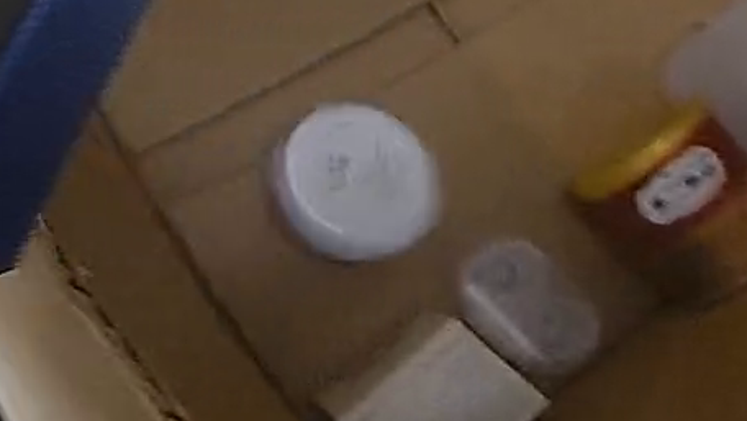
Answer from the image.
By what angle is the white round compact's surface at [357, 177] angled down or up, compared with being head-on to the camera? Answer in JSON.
{"direction": "up", "degrees": 3}

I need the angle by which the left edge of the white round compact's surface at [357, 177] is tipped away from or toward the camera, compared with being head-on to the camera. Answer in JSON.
{"direction": "toward", "degrees": 1}

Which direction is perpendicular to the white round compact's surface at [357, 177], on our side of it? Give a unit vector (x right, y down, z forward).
[0.04, -0.02, -1.00]

